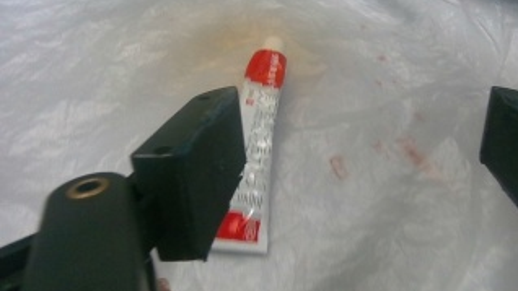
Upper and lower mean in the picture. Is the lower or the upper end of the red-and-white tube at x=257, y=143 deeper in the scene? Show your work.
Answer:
Ends: lower x=246, y=253; upper x=267, y=36
Axis, upper to lower (right, down, forward): x=-0.07, y=0.85, z=-0.52
Result: upper
